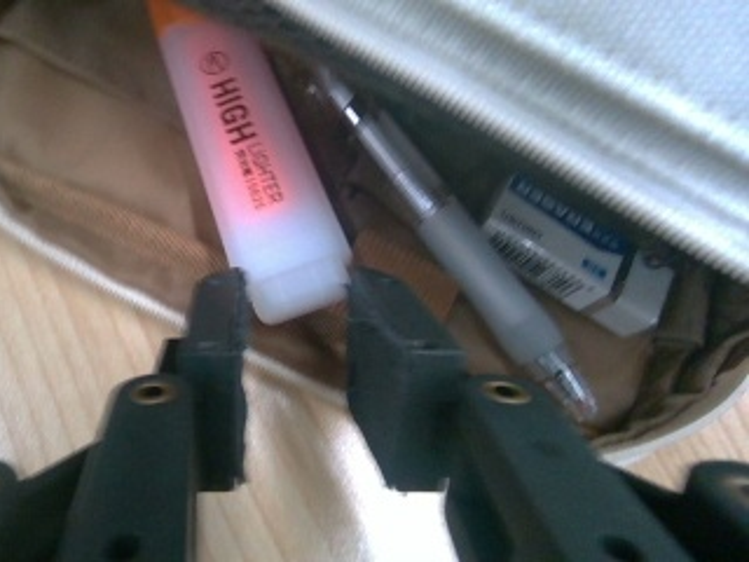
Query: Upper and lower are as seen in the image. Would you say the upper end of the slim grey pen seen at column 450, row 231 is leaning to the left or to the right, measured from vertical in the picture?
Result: Left.
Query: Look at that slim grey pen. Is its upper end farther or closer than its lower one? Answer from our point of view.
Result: Farther.
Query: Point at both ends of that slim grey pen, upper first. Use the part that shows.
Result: column 323, row 65 and column 590, row 417
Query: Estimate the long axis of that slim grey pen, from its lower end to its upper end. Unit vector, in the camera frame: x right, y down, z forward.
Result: x=-0.54, y=-0.82, z=0.17
